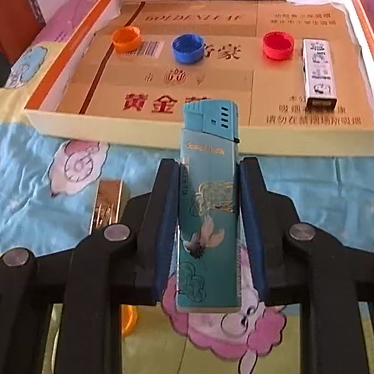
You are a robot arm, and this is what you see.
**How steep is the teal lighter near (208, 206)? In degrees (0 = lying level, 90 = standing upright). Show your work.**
Ends: lower (208, 312); upper (209, 100)
Axis, upper to lower (right, down, forward): x=-0.04, y=0.96, z=-0.29
Up: x=-0.15, y=-0.49, z=-0.86
Result: 12 deg

